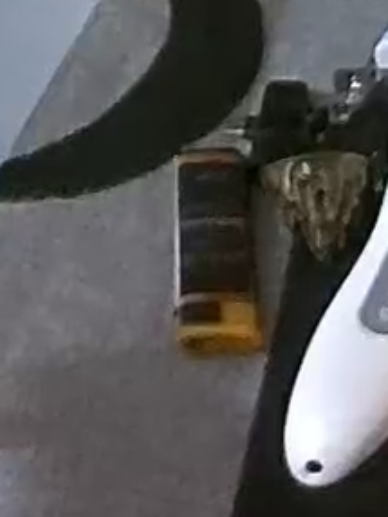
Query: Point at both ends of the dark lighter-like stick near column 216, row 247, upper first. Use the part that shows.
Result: column 213, row 137 and column 219, row 355
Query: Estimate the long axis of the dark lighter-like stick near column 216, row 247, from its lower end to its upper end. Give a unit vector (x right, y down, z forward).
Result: [0.00, -0.78, 0.63]
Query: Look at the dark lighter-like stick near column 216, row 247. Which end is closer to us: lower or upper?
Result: The lower end
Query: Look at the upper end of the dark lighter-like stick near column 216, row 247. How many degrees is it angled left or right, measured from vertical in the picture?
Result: 2° left
